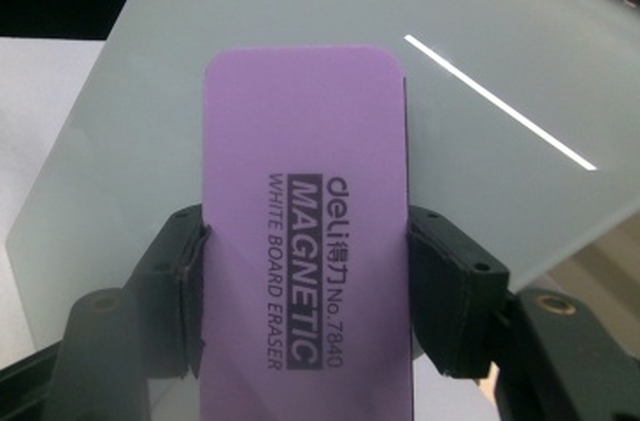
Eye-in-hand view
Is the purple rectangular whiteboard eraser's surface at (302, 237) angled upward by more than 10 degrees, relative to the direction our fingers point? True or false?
true
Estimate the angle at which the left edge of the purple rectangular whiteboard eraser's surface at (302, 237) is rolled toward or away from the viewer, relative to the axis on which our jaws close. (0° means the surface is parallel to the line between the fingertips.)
6 degrees away
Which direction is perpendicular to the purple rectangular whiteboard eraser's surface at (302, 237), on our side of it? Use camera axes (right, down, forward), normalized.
(0.03, -0.07, -1.00)
